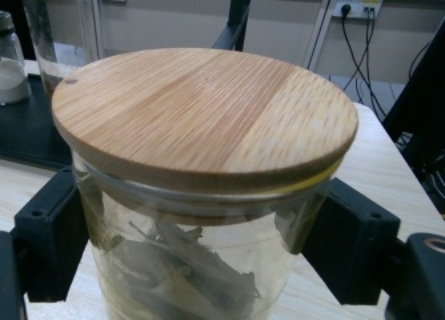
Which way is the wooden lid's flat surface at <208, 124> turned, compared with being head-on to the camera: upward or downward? Upward
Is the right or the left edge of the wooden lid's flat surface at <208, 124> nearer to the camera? The left edge
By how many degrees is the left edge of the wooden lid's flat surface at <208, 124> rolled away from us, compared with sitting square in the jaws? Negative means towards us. 0
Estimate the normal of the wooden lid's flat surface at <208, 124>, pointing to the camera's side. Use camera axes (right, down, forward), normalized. (0.13, -0.80, -0.59)
